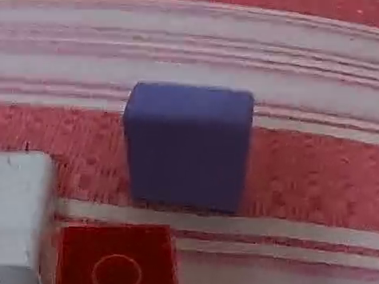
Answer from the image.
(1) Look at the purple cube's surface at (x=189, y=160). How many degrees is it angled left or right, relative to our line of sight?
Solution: 9 deg left.
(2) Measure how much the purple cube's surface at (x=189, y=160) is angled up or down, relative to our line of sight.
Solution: 38 deg down.
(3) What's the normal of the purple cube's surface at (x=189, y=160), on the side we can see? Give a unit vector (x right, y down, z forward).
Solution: x=-0.13, y=0.58, z=-0.80
